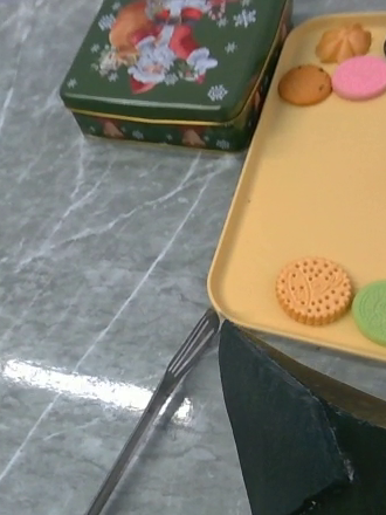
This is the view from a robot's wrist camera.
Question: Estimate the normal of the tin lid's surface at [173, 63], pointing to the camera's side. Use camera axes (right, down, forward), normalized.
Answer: (-0.19, -0.39, -0.90)

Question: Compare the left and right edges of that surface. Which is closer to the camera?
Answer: Right.

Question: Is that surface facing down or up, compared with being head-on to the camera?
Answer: Up.

